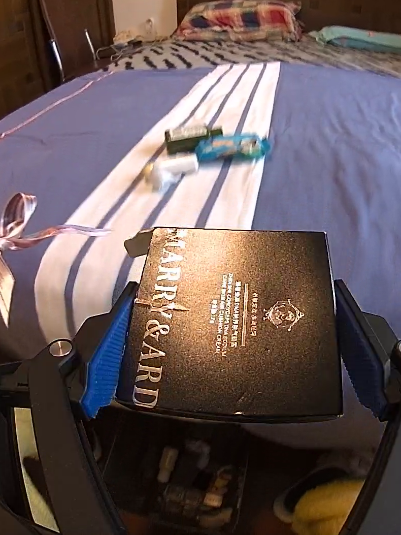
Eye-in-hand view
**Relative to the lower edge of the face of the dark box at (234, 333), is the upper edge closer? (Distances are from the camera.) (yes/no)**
no

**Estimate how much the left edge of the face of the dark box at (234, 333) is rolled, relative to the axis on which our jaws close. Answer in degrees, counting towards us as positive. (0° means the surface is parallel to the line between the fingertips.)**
-2

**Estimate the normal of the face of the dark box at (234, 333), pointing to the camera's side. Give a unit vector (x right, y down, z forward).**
[-0.11, -0.55, -0.83]

